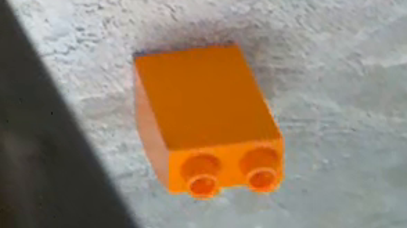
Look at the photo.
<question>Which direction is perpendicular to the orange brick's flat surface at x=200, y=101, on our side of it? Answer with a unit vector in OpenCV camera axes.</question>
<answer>[0.15, -0.51, -0.84]</answer>
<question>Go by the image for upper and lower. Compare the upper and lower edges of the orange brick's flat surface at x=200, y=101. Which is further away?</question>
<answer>Upper</answer>
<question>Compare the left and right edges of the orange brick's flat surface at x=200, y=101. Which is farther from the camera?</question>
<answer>Right</answer>
